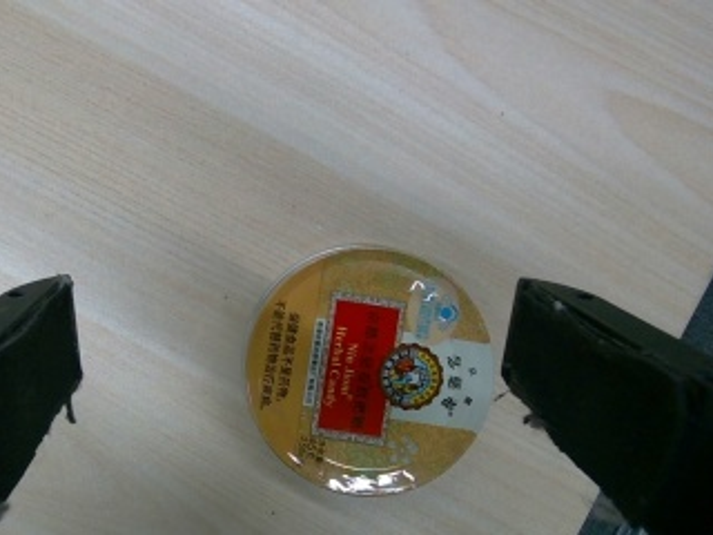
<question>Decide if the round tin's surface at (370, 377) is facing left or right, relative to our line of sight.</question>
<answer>Right.</answer>
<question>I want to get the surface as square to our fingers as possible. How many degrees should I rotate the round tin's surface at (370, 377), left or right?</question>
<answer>0 deg.</answer>
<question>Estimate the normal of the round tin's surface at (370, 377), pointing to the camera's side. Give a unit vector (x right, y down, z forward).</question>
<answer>[0.22, -0.01, -0.98]</answer>
